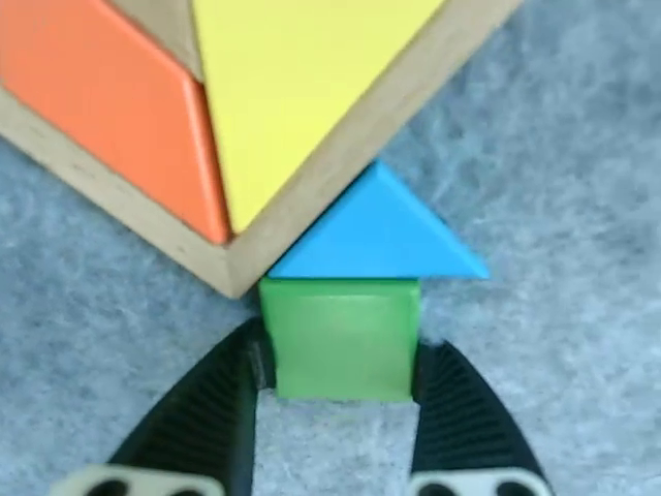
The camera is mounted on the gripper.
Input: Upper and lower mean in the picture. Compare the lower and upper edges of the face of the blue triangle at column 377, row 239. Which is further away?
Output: the lower edge
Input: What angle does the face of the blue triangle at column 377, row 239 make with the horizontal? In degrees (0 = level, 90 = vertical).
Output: 1°
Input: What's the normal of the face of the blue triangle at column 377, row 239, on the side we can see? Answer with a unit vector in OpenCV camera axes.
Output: x=-0.09, y=0.46, z=-0.89
